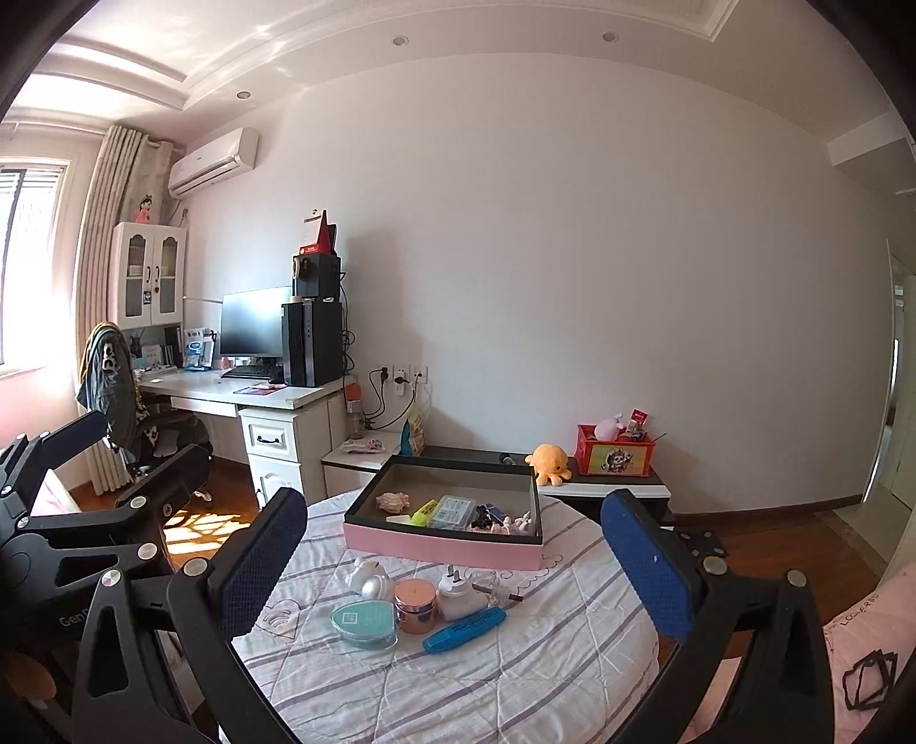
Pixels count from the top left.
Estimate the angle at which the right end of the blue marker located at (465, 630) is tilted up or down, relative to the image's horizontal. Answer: 27° up.
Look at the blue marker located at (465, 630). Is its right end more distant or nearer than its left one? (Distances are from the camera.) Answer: More distant.
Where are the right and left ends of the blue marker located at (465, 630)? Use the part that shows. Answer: (503, 610) and (425, 649)
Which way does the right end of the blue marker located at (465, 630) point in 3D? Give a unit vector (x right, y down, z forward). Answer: (0.81, -0.06, 0.59)
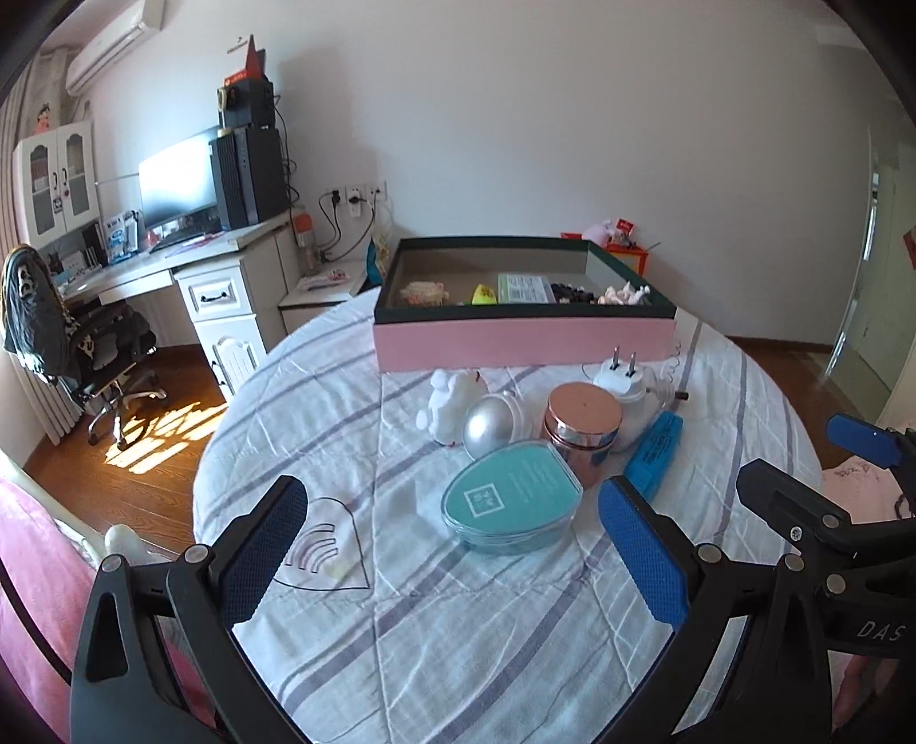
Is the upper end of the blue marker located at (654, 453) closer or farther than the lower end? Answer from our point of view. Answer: Farther.
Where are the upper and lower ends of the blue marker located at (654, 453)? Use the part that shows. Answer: (671, 411) and (634, 495)
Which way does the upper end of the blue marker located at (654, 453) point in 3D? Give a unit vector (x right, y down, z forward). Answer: (0.66, -0.41, 0.63)
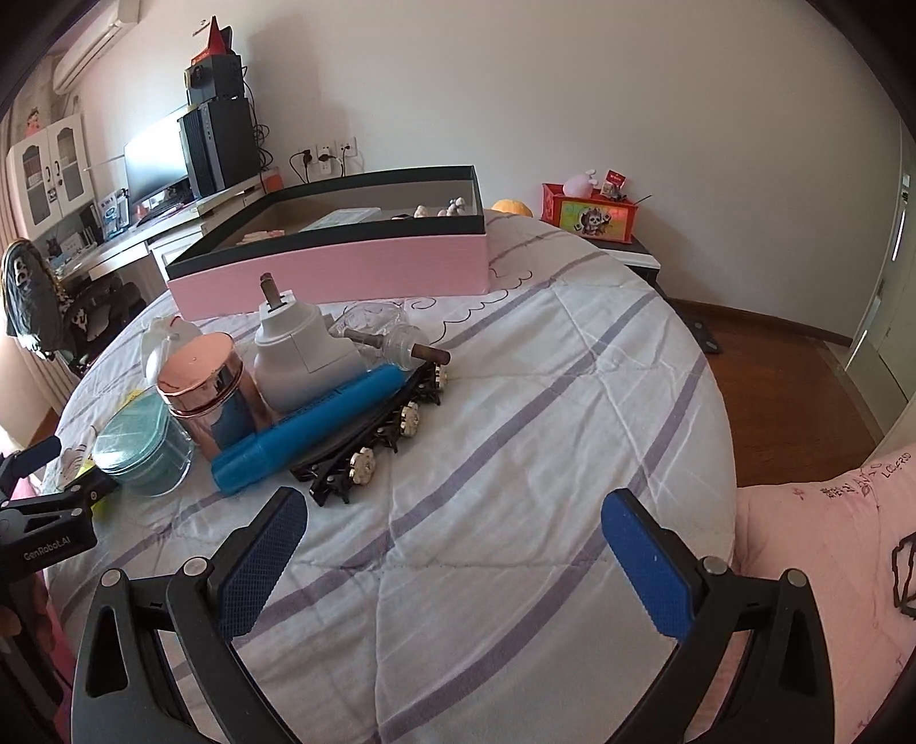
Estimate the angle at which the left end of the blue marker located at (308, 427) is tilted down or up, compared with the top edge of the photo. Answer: 31° down.
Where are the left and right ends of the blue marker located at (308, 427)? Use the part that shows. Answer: (216, 485) and (403, 371)
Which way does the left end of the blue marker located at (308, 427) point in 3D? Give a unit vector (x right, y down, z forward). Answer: (-0.77, 0.47, -0.42)
